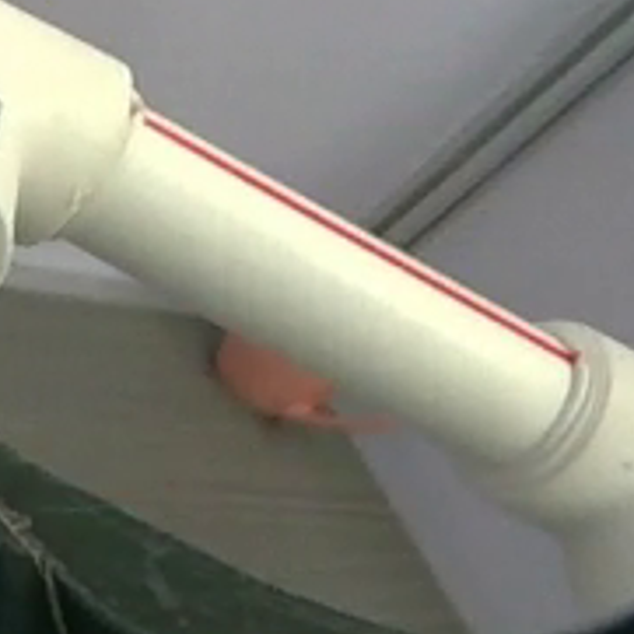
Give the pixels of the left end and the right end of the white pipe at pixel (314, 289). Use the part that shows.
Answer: (106, 169) and (552, 426)
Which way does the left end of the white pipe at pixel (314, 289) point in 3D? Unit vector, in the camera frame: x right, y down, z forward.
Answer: x=-0.75, y=-0.47, z=-0.47
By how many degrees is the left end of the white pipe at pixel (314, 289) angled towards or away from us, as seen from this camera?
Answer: Towards by 28°
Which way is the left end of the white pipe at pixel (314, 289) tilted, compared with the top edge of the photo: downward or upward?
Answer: Up
